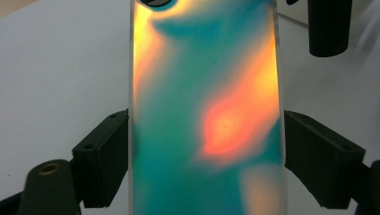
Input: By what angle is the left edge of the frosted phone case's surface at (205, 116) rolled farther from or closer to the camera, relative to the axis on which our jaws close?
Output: 1° closer.
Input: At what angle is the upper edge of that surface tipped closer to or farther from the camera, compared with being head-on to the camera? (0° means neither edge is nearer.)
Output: 0°.
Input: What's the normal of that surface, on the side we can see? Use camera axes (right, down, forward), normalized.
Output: (0.02, -0.05, -1.00)
